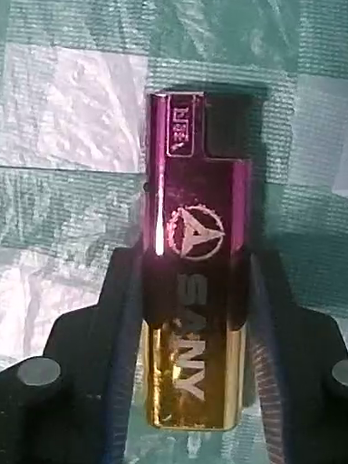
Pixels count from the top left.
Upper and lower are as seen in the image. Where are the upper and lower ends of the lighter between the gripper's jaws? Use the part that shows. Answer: <191, 92> and <195, 430>
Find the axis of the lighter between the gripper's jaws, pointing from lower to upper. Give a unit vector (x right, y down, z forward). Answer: (-0.01, -0.97, -0.22)
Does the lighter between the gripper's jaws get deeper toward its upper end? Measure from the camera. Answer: no
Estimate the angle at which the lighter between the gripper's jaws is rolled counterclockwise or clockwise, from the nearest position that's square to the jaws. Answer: 1° CCW
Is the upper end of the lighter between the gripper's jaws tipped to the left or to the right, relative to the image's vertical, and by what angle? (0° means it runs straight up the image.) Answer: 1° left
